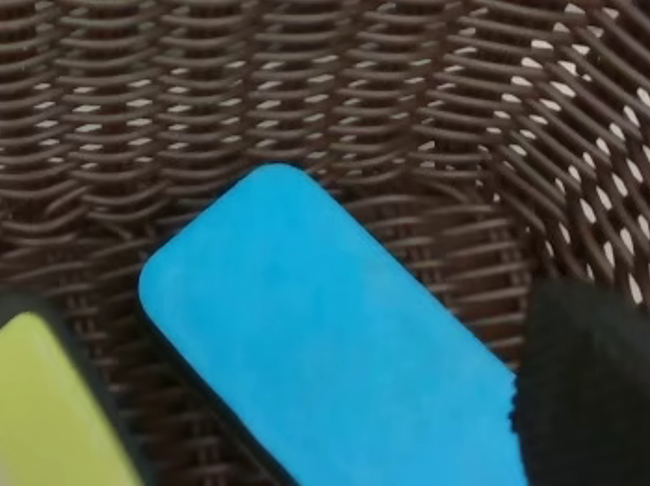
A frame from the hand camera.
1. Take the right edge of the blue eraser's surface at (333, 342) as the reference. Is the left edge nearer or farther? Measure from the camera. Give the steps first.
Normal (right, down, forward): [0.19, -0.31, -0.93]
Result: Nearer.
